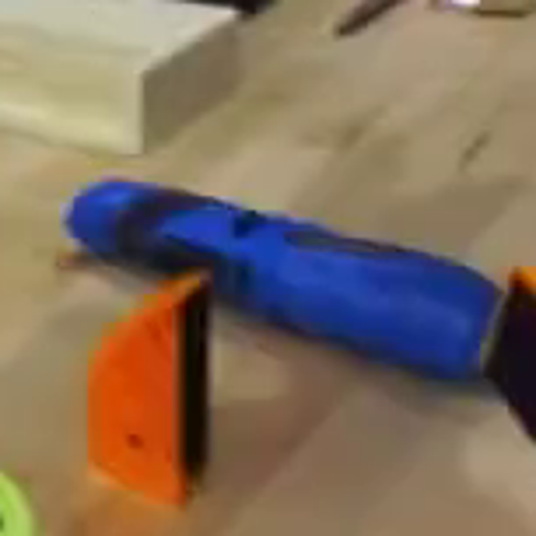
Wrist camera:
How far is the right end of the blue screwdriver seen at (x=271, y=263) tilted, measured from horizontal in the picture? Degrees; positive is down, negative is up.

19

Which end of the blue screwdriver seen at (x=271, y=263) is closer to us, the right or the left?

the right end

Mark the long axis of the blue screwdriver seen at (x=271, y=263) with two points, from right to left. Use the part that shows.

(x=490, y=337) and (x=72, y=196)

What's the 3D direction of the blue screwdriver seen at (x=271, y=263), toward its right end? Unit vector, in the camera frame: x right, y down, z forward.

(0.82, 0.29, -0.49)

